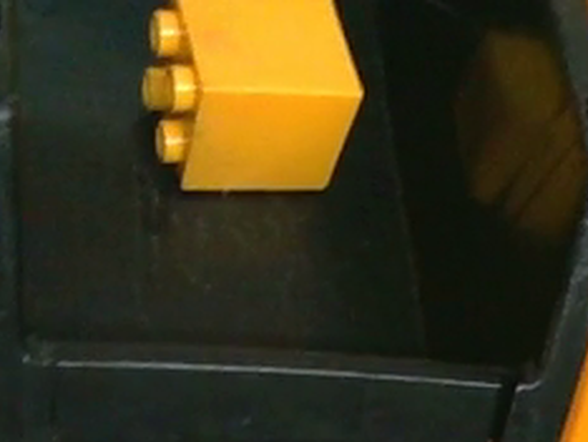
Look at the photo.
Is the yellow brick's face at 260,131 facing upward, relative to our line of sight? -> No.
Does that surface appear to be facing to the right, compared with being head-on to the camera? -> Yes.
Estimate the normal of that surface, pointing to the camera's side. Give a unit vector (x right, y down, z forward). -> [0.22, 0.74, -0.63]
